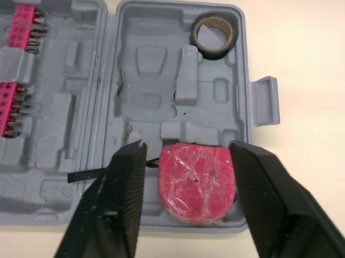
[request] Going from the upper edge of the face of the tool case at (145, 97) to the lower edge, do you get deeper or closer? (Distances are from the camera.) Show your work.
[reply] Normal (right, down, forward): [0.00, -0.23, -0.97]
Result: Closer
